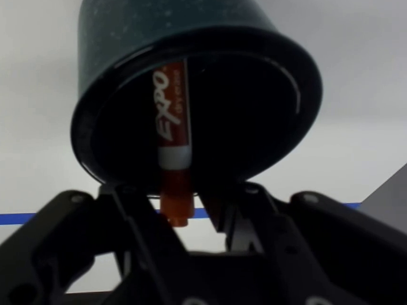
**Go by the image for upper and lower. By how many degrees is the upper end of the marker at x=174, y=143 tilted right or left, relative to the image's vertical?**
4° left.

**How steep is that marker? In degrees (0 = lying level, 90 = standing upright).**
42°.

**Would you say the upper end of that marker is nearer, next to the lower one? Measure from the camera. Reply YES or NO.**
YES

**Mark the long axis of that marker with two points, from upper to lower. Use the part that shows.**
x=168, y=61 and x=179, y=226

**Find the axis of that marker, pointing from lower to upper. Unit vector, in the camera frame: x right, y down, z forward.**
x=-0.05, y=-0.98, z=-0.18

